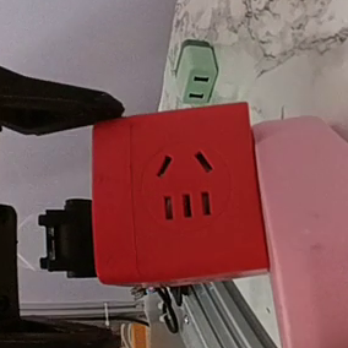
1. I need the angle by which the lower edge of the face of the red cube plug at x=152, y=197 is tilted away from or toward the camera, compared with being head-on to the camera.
14° toward.
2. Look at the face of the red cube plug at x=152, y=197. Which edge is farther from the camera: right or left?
Left.
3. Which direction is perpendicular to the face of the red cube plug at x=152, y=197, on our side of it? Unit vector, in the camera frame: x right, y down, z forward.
(-0.22, -0.28, -0.93)
